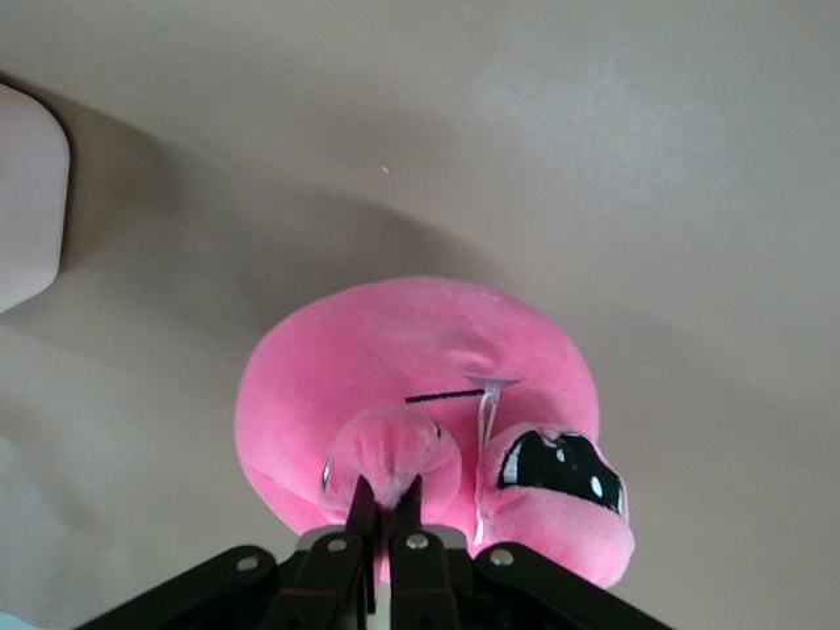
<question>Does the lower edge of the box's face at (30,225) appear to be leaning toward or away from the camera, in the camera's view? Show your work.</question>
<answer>Normal (right, down, forward): (0.93, 0.29, 0.21)
Result: away</answer>
